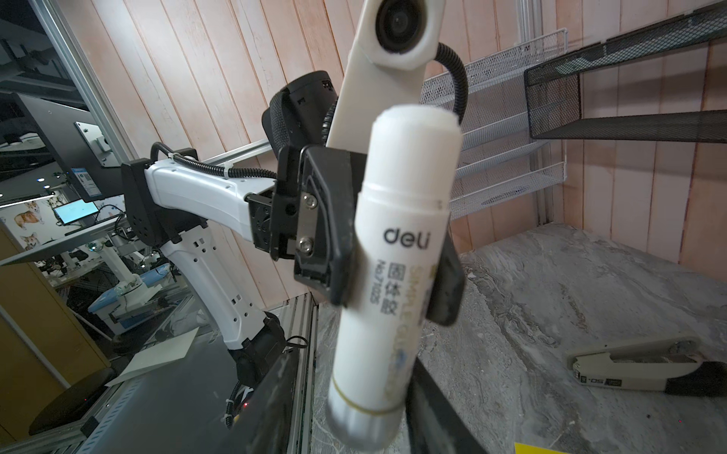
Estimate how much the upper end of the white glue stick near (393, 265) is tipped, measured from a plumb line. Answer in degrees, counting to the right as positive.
26
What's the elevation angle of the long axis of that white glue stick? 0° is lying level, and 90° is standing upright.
64°
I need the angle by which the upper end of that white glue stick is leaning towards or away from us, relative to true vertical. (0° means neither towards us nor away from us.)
away by 4°
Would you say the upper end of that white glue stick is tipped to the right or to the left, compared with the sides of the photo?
right
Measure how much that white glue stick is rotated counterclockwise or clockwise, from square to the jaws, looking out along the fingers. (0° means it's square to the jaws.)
CW by 8°
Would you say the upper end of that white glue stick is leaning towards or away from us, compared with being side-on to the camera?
towards
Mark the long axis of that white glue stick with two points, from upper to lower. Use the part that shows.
(421, 105) and (359, 450)
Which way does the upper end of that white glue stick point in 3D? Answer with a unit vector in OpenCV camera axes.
x=0.15, y=-0.96, z=-0.24
